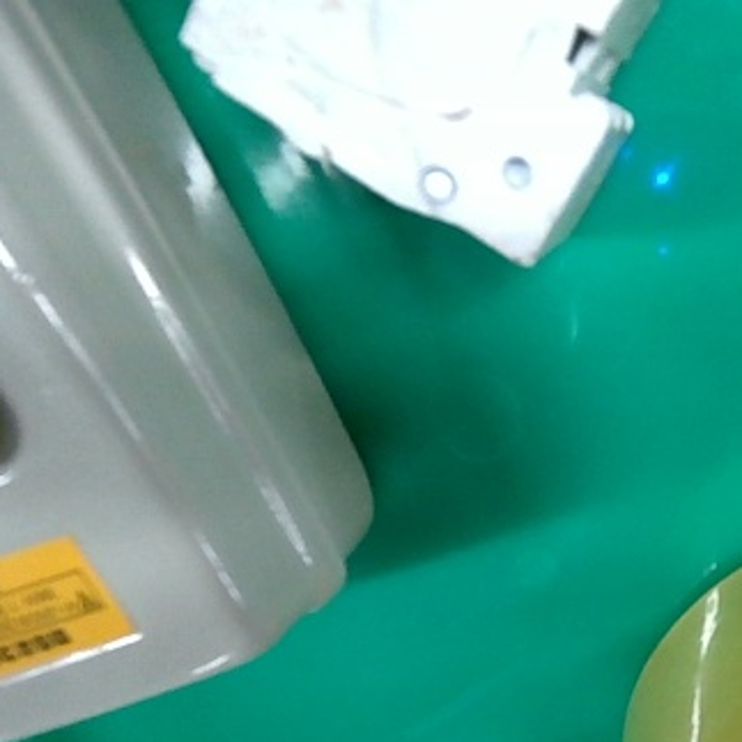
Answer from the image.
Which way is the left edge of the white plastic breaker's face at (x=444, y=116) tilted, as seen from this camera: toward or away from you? away
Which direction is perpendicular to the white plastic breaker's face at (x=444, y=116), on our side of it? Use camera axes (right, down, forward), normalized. x=-0.32, y=0.24, z=-0.92
